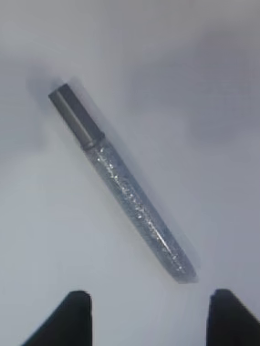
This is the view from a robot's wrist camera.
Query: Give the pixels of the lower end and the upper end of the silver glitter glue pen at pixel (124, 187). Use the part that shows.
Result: (189, 284) and (57, 88)
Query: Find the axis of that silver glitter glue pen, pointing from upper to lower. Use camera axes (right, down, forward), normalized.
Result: [0.54, 0.81, 0.23]
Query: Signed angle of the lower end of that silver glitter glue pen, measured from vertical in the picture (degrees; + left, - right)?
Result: -34
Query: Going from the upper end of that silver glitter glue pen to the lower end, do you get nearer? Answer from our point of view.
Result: no
